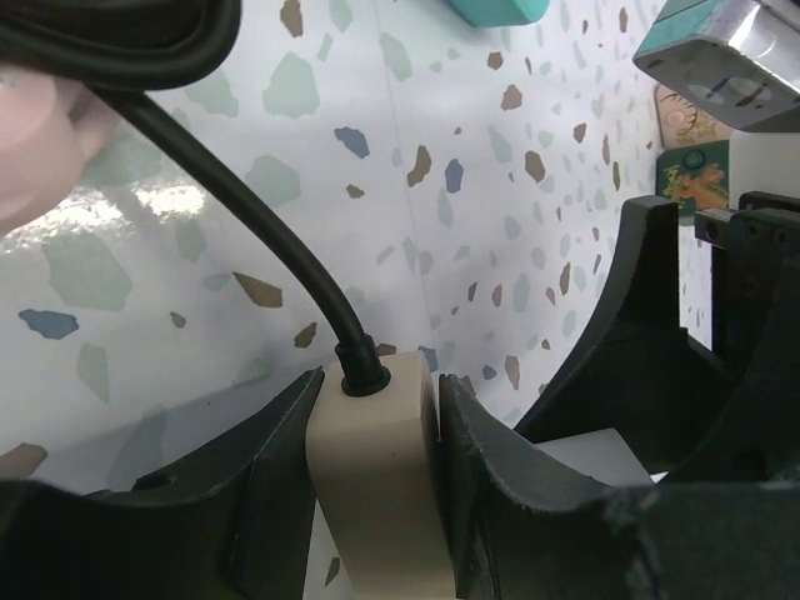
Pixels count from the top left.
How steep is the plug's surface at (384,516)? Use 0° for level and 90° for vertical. 47 degrees.
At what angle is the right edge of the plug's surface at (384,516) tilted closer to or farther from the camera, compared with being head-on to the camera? 2 degrees closer to the camera.
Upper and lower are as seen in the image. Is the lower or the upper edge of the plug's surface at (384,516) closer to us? The upper edge.
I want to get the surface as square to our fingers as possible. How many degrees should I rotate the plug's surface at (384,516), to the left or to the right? 0 degrees.
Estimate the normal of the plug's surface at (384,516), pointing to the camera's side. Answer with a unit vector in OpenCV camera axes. (-0.01, 0.29, -0.96)
